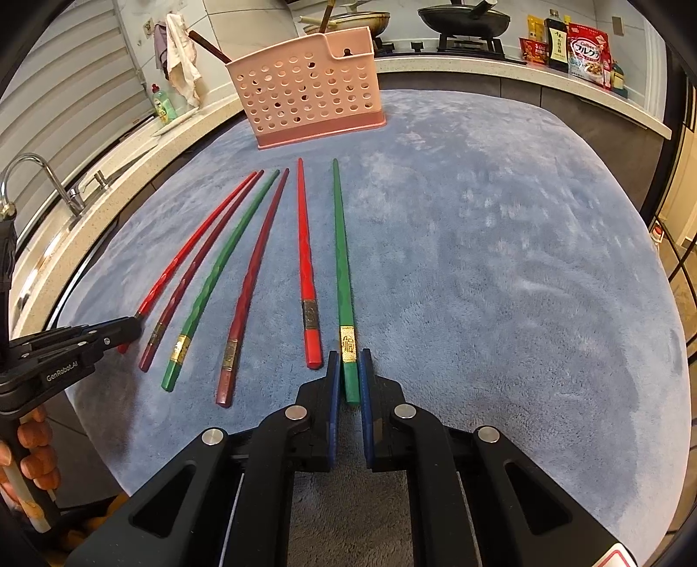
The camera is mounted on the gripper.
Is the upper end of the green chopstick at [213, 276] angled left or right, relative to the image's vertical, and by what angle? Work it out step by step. Ends: upper [278, 169]; lower [166, 390]
Result: Right by 27 degrees
